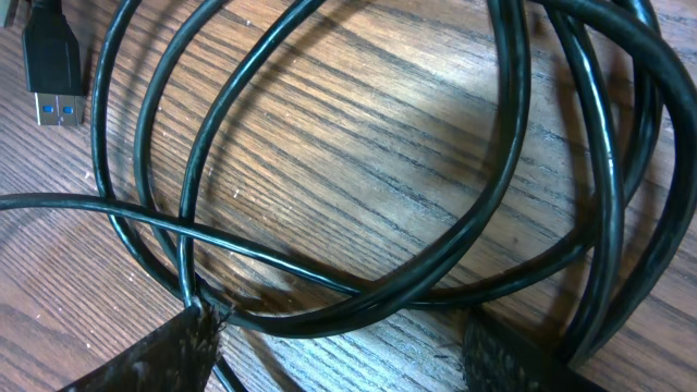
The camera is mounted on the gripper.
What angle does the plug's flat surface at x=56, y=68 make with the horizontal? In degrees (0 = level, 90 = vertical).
52 degrees.
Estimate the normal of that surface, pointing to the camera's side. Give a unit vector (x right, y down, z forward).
[0.50, 0.32, -0.80]
